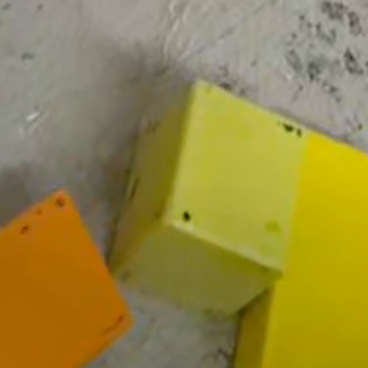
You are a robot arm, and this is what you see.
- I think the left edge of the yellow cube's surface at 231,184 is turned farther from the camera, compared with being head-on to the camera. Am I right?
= No
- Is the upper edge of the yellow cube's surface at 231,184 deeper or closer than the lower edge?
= Deeper
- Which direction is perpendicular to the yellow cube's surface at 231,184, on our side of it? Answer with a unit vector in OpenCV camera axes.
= (0.42, -0.31, -0.85)
